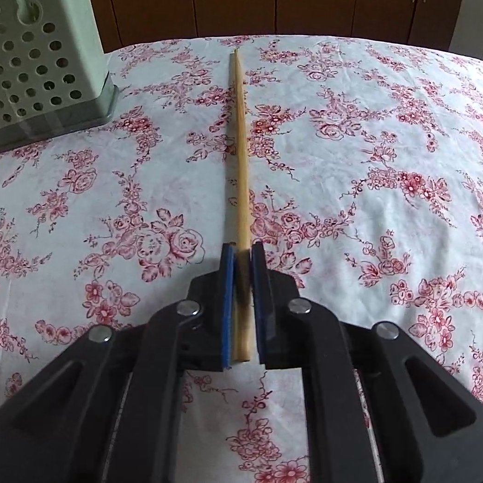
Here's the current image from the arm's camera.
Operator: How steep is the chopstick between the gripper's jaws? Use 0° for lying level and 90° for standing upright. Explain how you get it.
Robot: Ends: lower column 246, row 361; upper column 239, row 49
Axis, upper to lower (right, down, forward): x=0.01, y=0.88, z=-0.48
Up: x=-0.02, y=-0.47, z=-0.88
Result: 1°
